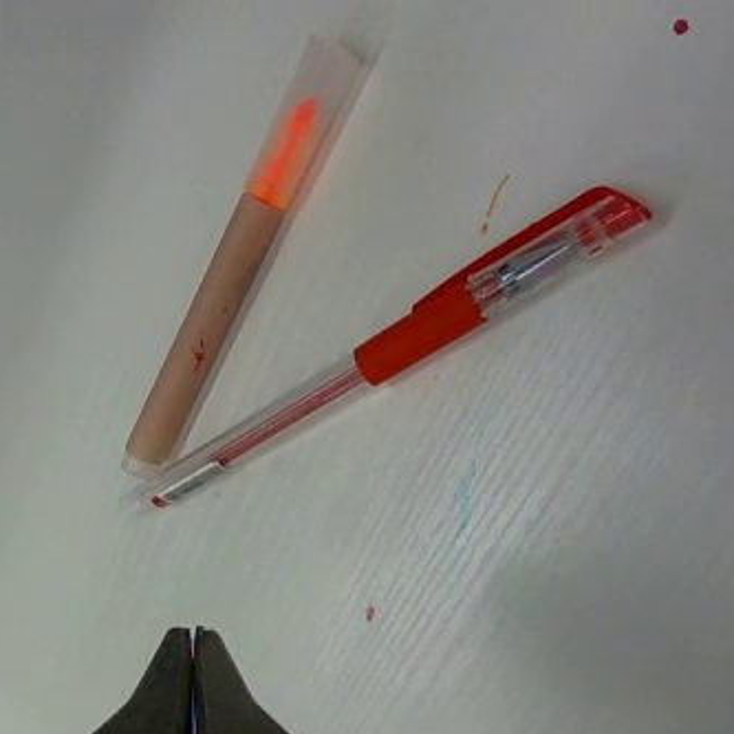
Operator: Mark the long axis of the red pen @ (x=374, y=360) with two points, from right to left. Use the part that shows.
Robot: (x=640, y=193) and (x=146, y=503)
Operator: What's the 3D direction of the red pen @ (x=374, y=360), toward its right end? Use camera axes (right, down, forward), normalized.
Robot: [0.79, -0.49, -0.38]
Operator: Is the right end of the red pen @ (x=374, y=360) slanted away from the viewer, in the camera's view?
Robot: No.
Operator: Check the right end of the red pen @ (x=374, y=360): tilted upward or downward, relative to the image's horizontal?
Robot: Up.
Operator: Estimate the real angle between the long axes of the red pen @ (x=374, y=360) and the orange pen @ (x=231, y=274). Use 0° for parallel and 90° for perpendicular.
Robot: 34 deg.
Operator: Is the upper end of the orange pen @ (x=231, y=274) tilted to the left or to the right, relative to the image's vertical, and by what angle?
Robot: Right by 26 deg.
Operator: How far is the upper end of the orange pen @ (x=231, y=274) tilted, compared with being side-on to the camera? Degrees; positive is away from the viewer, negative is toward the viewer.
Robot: -2
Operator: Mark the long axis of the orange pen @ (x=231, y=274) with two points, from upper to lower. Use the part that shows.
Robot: (x=343, y=47) and (x=133, y=474)
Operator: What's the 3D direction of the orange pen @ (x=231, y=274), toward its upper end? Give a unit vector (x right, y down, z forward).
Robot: [0.48, -0.88, -0.06]
